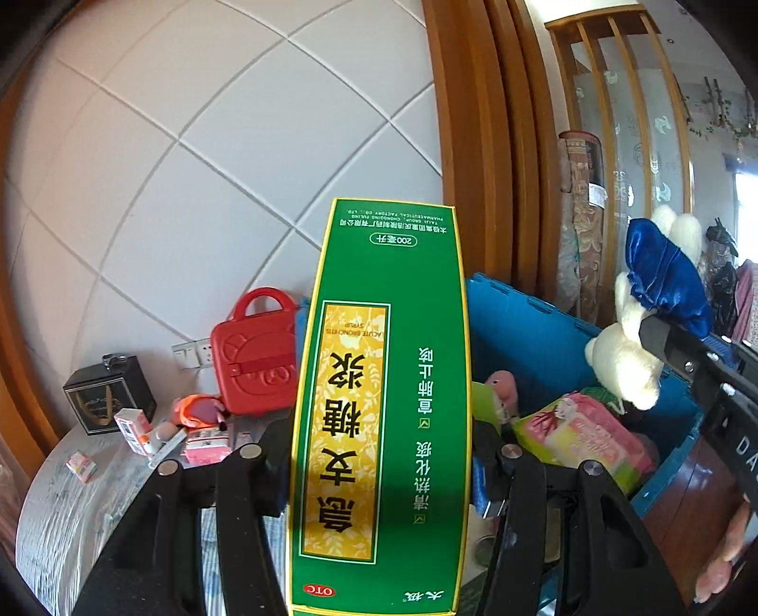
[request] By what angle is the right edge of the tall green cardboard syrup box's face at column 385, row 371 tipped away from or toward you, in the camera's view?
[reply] away by 5 deg
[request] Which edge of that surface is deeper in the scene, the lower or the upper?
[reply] upper
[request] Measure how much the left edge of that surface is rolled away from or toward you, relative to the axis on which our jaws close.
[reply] toward by 3 deg
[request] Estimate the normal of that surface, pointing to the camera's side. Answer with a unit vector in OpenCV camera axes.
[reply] (0.06, -0.41, -0.91)
